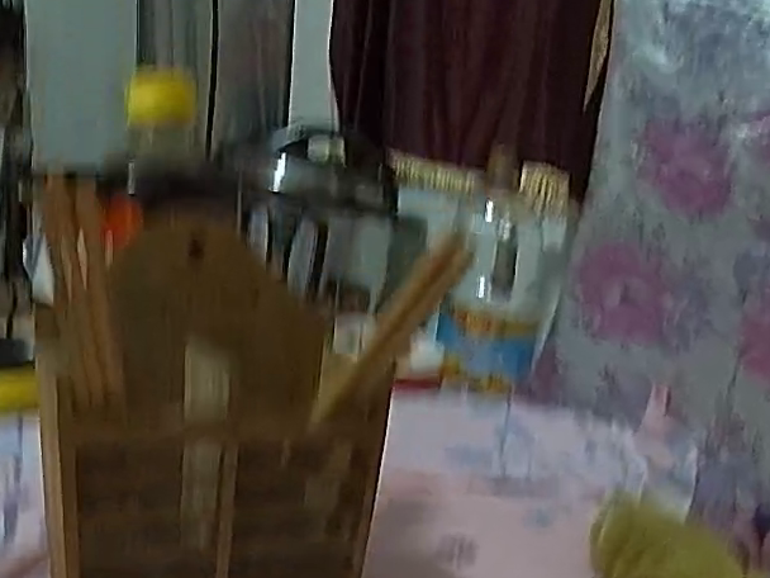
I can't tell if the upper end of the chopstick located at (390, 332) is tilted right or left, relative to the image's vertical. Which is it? right
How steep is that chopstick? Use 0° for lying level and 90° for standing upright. 60 degrees
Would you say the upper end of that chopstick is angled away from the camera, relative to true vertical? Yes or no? no
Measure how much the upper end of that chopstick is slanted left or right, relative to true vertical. 28 degrees right
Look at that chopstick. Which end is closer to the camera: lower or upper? upper
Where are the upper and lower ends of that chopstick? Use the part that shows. (465, 240) and (313, 426)
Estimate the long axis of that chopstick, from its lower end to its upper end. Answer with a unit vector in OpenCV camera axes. [0.59, -0.76, -0.29]
